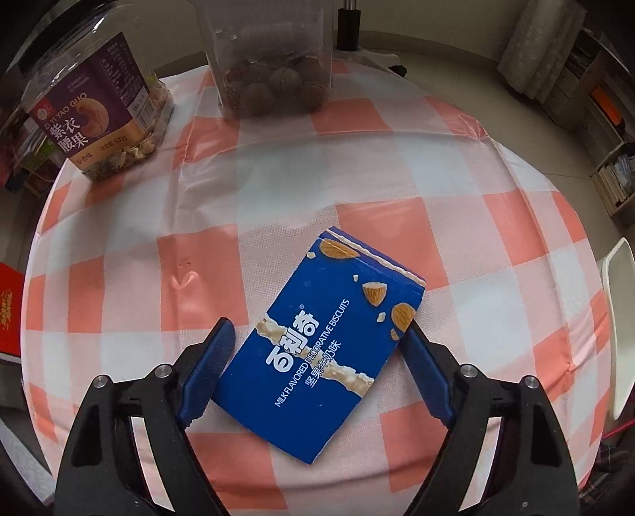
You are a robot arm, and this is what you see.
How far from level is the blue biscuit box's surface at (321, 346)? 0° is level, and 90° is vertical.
2 degrees
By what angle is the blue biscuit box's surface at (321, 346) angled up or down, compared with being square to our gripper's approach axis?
35 degrees up
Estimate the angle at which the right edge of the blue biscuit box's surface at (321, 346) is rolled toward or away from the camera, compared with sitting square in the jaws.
2 degrees toward
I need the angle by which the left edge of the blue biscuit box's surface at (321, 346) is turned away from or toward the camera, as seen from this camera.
1 degree away
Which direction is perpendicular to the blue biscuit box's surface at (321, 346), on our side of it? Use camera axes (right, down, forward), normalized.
[-0.02, -0.34, -0.94]
